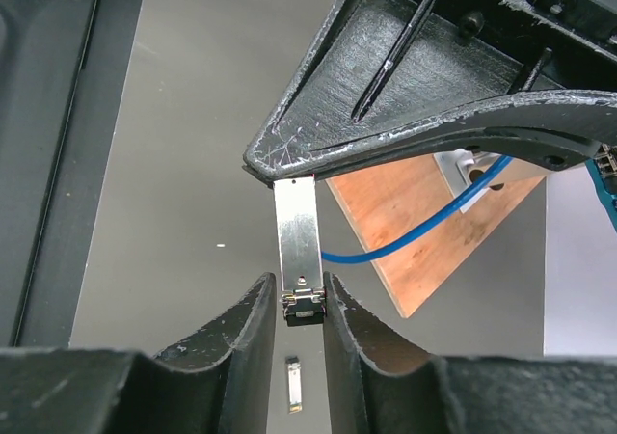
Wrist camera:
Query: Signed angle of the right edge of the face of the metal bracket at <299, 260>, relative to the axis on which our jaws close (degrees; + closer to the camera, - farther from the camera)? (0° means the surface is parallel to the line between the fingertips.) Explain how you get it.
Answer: Normal (right, down, forward): x=0.04, y=-0.08, z=-1.00
Line between the fingertips: x=1.00, y=0.01, z=0.01
Result: -1
